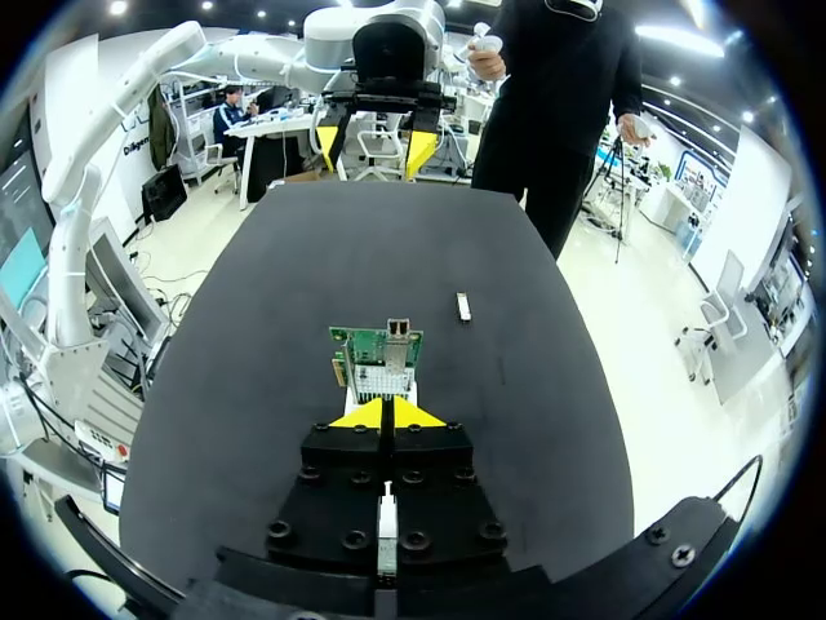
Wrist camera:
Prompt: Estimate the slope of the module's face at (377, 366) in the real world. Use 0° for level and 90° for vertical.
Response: 79°

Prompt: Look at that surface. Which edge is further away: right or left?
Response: The left edge

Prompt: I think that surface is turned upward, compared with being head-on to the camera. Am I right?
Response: No

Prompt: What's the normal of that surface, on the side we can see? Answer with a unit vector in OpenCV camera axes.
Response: [-0.07, 0.63, -0.77]

